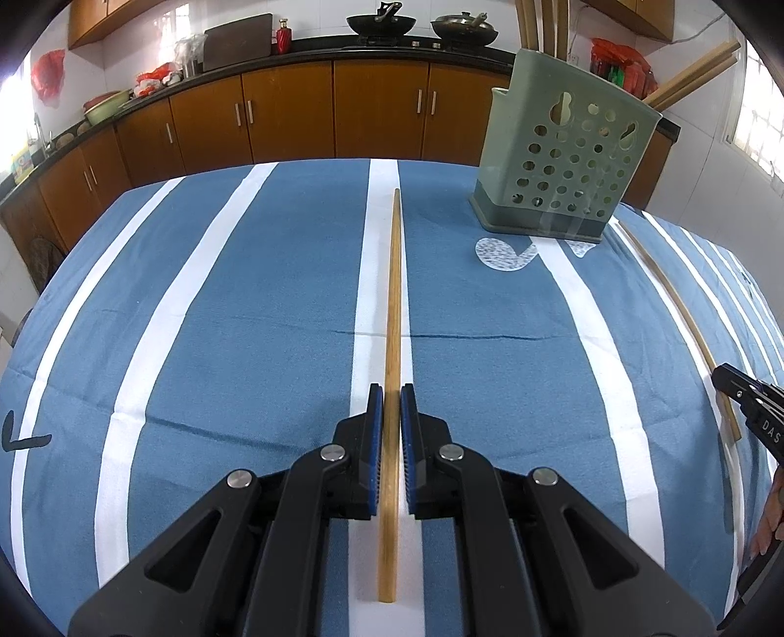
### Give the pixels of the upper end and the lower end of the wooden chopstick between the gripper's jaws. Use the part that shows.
x=396, y=188 and x=386, y=603

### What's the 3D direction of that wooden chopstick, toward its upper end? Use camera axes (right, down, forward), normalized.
(0.02, -0.78, 0.62)

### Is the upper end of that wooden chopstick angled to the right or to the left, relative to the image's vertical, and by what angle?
1 degree to the right.

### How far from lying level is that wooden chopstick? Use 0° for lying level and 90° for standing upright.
0 degrees.

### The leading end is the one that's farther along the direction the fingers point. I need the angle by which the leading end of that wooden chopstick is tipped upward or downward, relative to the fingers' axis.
36 degrees upward.

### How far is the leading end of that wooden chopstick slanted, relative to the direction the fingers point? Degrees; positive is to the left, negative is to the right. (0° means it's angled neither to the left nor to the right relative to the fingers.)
-2

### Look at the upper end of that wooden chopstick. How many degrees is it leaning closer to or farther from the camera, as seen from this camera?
40 degrees farther from the camera.

